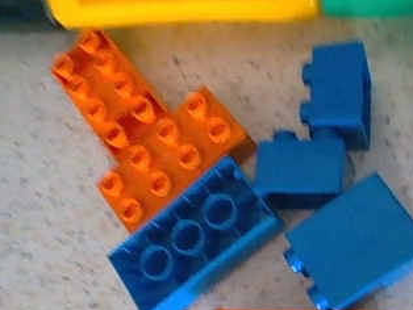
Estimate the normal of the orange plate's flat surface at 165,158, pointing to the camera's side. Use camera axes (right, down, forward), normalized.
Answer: x=-0.40, y=-0.35, z=-0.85
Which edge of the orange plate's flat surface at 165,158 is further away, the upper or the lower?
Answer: The upper edge.
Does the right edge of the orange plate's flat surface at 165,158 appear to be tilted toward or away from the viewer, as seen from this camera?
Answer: Toward the viewer.
